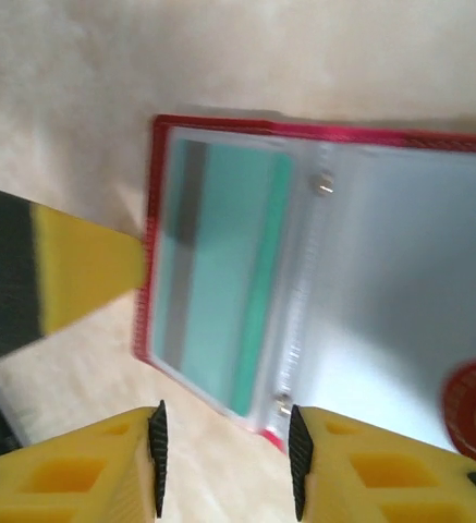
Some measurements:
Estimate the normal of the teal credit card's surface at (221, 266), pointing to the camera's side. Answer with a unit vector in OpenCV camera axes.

x=-0.73, y=0.04, z=-0.69

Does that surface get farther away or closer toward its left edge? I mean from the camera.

Farther away.

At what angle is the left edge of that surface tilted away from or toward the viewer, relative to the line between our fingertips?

48 deg away.

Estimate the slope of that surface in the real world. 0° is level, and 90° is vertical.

3 deg.

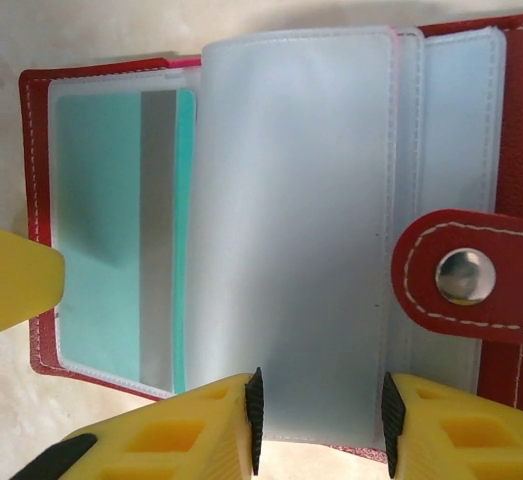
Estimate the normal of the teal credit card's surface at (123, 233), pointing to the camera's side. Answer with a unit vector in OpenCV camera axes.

x=-0.50, y=0.09, z=-0.86

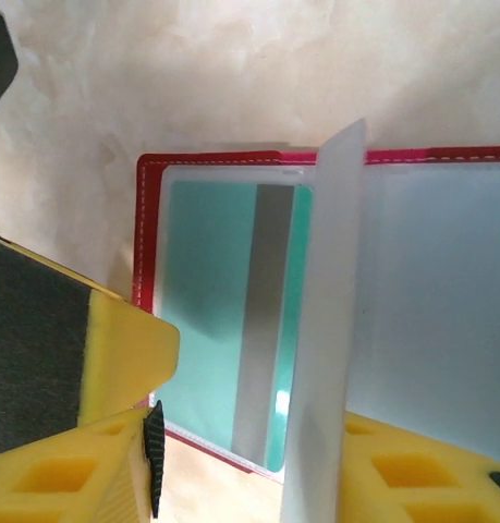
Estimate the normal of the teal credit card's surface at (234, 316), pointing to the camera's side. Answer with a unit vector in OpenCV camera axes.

x=-0.55, y=0.04, z=-0.84

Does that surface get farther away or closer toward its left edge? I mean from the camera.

Farther away.

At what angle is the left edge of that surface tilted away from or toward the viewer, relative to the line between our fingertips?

36 deg away.

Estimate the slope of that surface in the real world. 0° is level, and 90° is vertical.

1 deg.

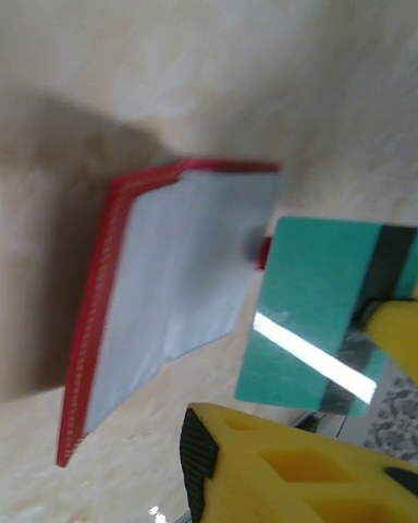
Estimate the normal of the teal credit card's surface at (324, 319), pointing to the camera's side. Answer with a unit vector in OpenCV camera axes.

x=0.15, y=0.29, z=-0.95

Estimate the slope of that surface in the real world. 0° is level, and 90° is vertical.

49 deg.

